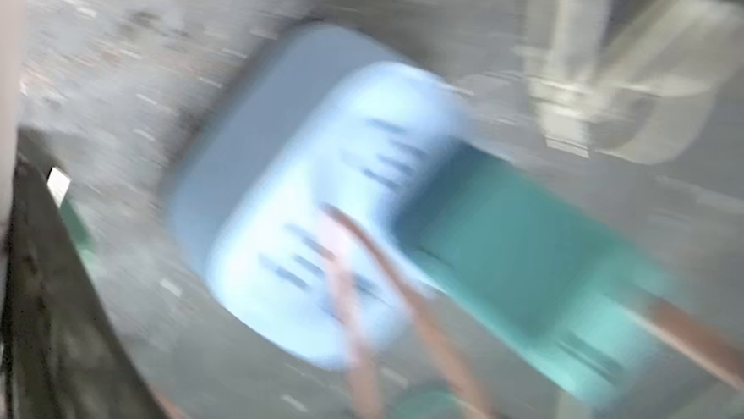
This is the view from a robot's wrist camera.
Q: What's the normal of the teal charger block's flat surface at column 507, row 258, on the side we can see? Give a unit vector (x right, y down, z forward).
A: (-0.38, -0.28, -0.88)
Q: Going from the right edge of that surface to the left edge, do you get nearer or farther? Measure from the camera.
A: farther
